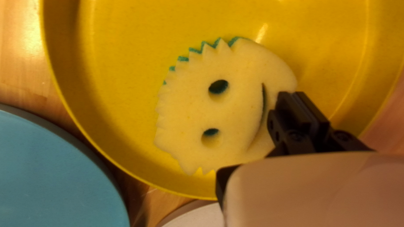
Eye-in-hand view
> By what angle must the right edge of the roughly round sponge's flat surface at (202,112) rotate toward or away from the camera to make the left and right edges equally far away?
turn it 2 degrees toward the camera
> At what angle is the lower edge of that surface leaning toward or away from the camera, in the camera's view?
16 degrees away
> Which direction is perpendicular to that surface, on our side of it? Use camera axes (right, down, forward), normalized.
(0.02, 0.29, -0.96)
